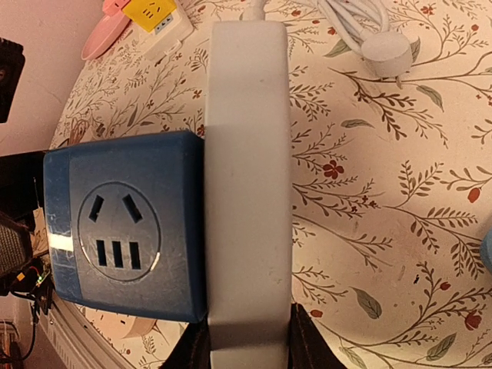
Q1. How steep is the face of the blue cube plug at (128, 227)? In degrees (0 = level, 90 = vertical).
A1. 30 degrees

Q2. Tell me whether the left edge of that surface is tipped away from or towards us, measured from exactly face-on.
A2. away

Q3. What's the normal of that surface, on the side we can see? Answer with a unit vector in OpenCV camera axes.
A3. x=-0.09, y=0.02, z=-1.00

